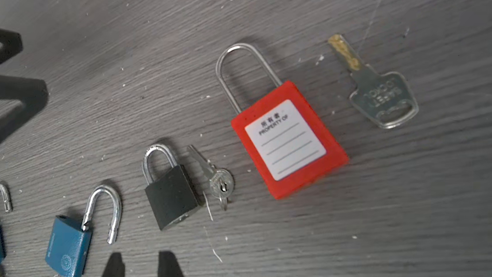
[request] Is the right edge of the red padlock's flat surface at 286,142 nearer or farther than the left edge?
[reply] nearer
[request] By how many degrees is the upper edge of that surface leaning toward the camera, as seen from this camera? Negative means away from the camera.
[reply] -6
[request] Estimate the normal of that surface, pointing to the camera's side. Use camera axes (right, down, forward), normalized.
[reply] (-0.31, -0.12, -0.94)
